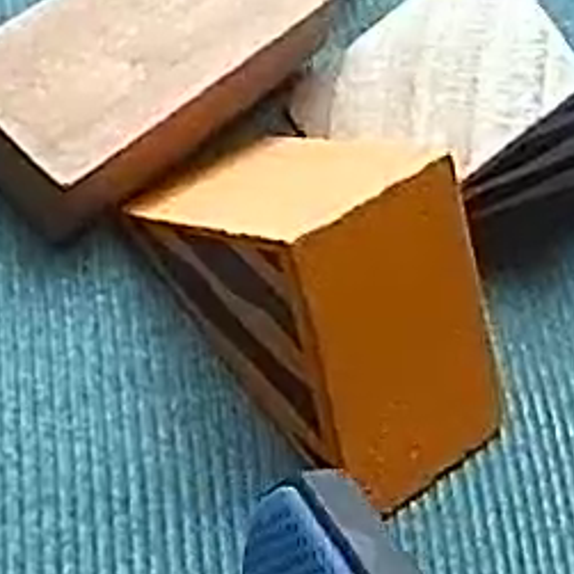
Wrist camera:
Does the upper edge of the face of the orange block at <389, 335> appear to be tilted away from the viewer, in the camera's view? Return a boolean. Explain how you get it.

Normal (right, down, forward): [0.62, 0.11, -0.77]
Result: False

